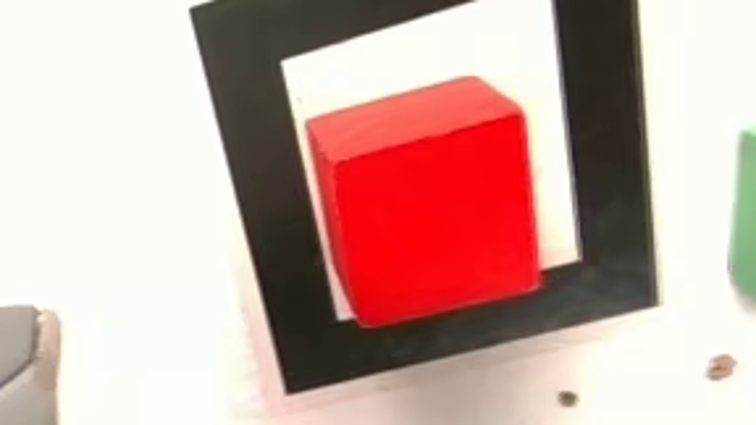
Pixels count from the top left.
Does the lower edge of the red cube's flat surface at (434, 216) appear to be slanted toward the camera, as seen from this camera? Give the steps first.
Normal (right, down, forward): (0.18, 0.25, -0.95)
Result: nope
